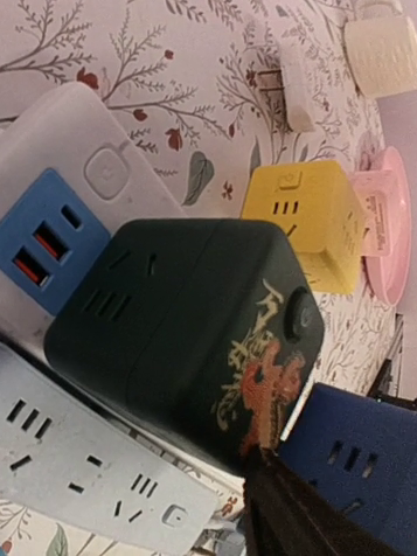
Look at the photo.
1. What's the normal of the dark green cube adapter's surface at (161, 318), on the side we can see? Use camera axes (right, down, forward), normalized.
(-0.45, -0.59, -0.67)
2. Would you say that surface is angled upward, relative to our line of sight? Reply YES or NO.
YES
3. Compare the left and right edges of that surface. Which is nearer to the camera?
right
